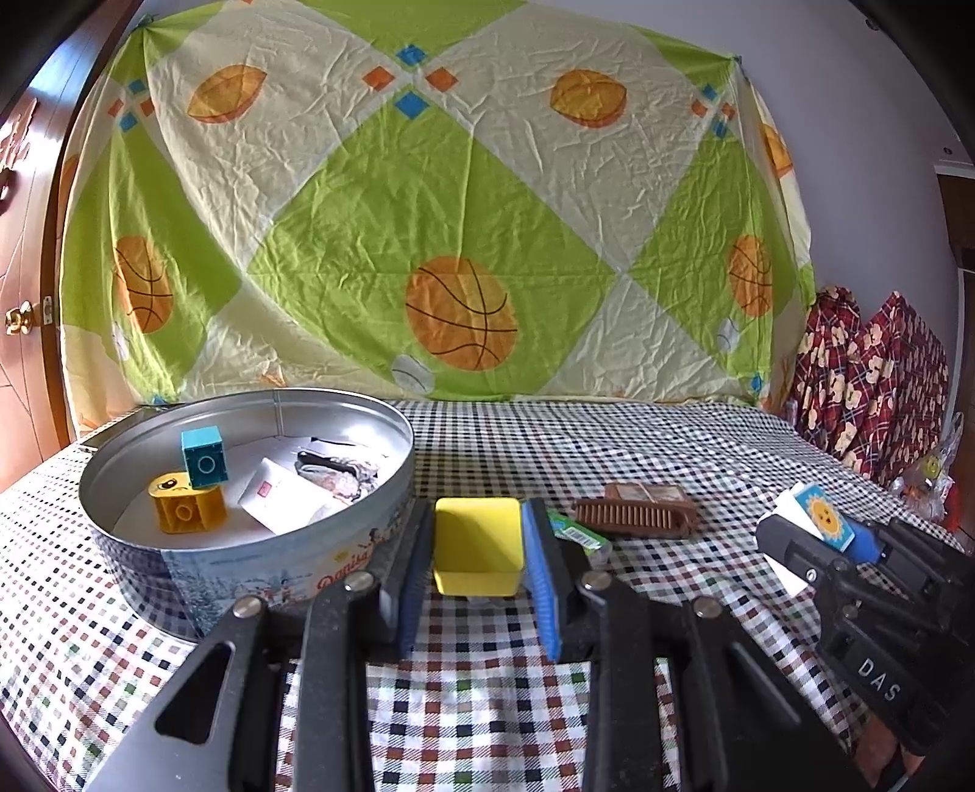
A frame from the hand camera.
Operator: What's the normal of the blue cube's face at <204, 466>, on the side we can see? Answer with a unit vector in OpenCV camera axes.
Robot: [0.69, 0.18, -0.70]
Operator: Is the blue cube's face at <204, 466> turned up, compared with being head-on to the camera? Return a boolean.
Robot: False
